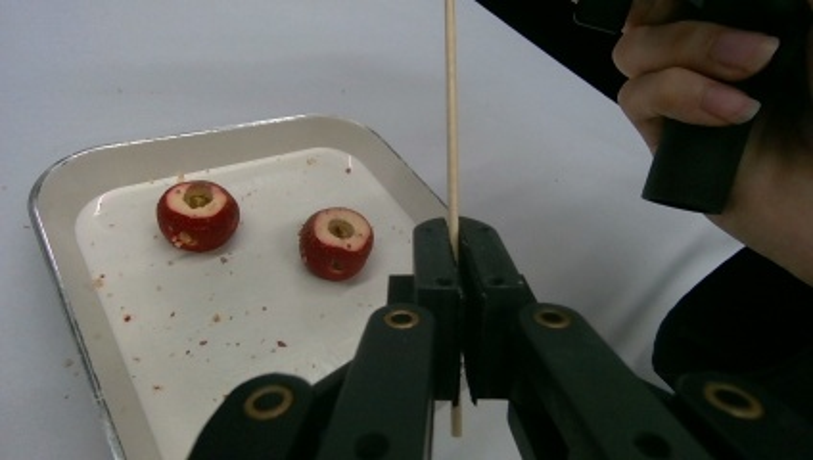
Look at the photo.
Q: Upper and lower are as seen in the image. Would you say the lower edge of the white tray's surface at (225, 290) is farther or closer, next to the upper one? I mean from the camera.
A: Closer.
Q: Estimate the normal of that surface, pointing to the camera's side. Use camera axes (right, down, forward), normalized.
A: x=0.30, y=-0.66, z=-0.69
